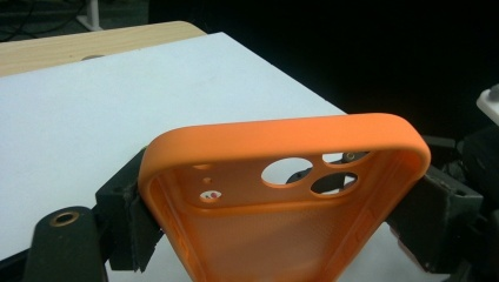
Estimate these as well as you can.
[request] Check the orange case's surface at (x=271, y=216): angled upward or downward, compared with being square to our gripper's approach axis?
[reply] Down
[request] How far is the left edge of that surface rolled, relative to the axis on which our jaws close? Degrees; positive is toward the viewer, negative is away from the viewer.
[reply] 5
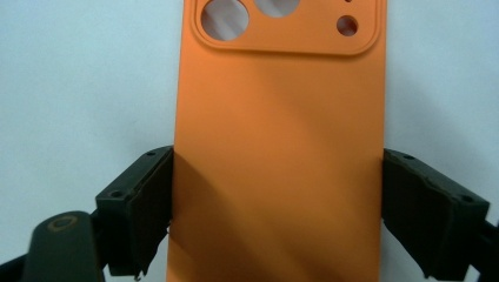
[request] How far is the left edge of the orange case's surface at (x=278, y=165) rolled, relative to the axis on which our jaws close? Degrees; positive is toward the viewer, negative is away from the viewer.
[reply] -2
